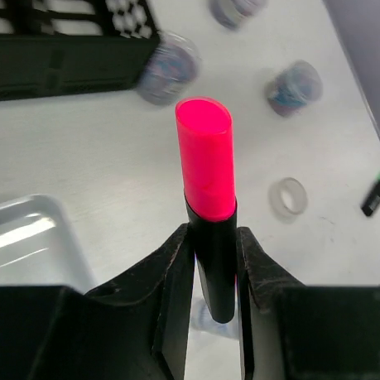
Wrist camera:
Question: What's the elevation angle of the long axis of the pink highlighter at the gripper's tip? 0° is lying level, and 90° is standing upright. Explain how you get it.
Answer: Ends: upper [204, 97]; lower [221, 323]
Axis, lower to upper (right, down, forward): x=-0.10, y=-0.77, z=-0.63
Up: x=0.45, y=-0.23, z=-0.86
Result: 43 degrees

